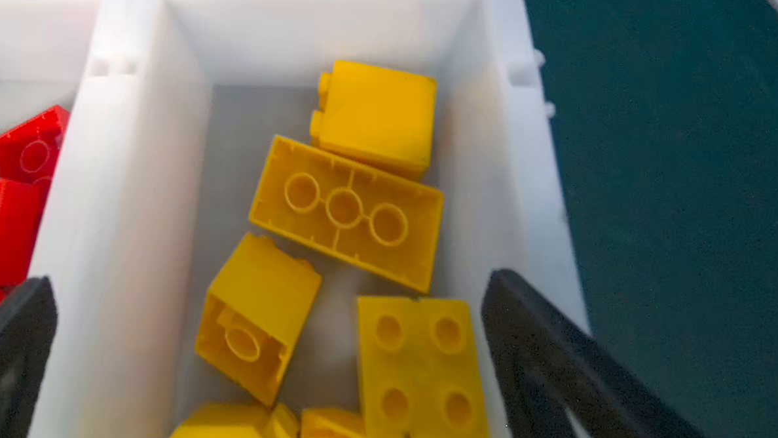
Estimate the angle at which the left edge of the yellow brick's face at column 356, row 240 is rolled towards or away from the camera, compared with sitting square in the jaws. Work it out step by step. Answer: Normal (right, down, forward): (0.09, -0.03, -1.00)
Line between the fingertips: (0.96, -0.05, 0.29)
Result: away by 11 deg
